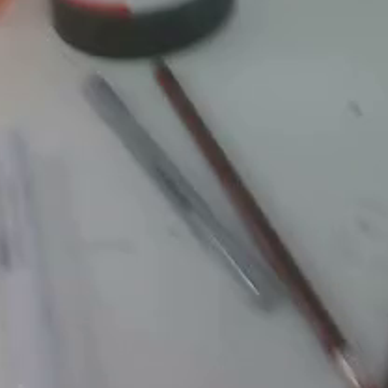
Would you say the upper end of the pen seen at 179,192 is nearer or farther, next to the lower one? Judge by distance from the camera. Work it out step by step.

Ends: upper 84,79; lower 273,304
Axis, lower to upper (right, down, forward): x=-0.49, y=-0.58, z=0.65
Result: Farther.

